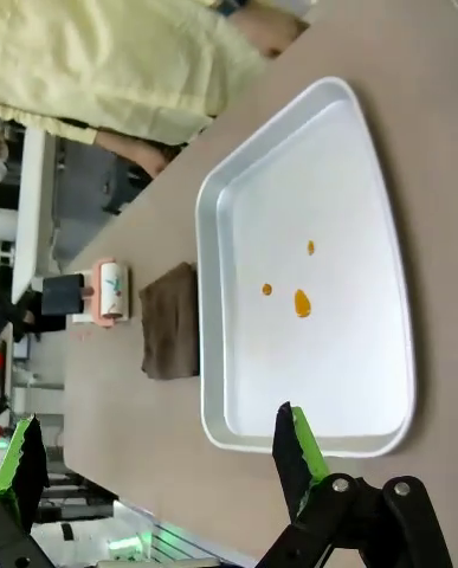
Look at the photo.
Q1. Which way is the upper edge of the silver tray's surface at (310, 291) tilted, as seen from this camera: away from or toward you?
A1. away

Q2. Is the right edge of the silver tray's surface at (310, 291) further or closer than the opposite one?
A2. closer

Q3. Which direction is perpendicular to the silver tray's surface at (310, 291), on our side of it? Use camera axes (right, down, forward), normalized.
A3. [-0.80, -0.11, -0.59]

